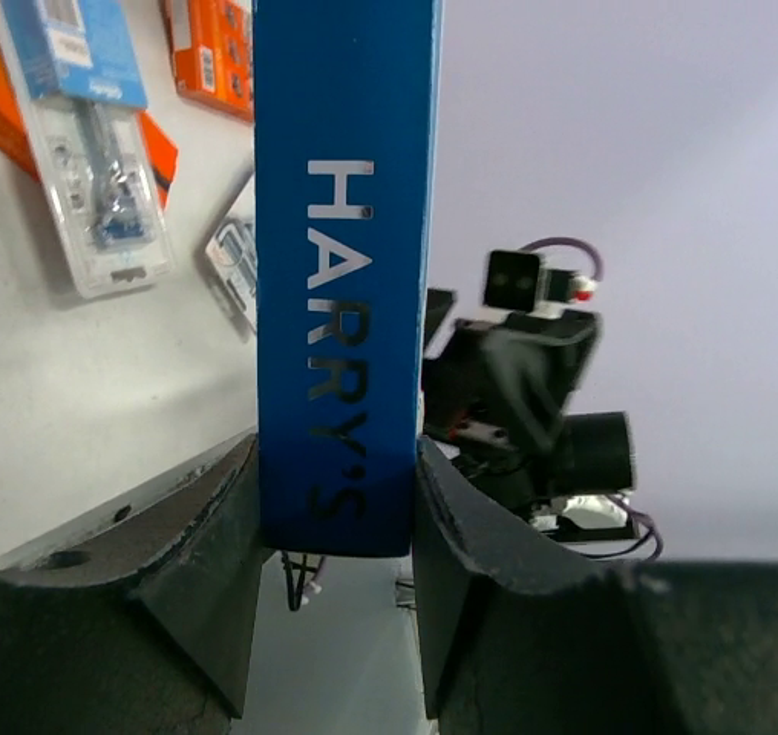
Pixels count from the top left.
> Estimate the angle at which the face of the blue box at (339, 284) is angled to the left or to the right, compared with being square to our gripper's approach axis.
4 deg left
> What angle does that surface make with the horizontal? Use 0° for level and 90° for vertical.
76 deg
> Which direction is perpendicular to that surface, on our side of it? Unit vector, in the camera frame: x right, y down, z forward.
(-0.03, 0.23, -0.97)
